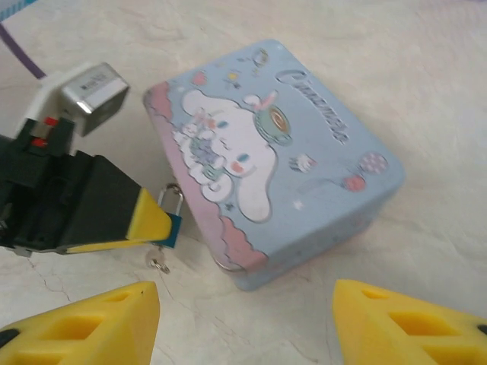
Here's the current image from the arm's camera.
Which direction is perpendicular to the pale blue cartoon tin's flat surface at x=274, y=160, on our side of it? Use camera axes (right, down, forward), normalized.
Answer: x=-0.14, y=-0.49, z=-0.86
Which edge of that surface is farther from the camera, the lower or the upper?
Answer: Upper.
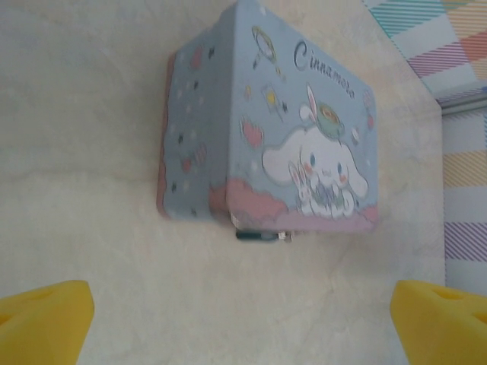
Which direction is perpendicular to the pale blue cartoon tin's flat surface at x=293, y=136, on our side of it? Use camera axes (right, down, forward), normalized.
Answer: x=0.69, y=-0.06, z=-0.72
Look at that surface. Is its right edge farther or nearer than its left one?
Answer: Farther.
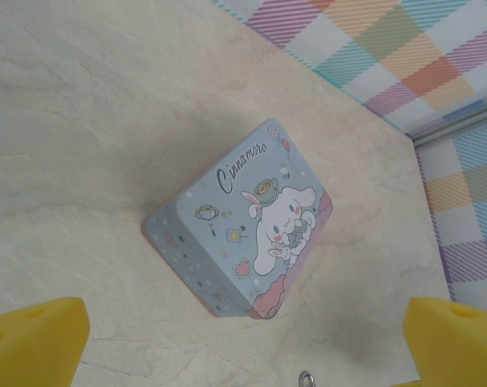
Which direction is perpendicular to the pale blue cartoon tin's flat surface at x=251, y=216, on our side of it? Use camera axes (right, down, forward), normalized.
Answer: x=0.62, y=-0.30, z=-0.72
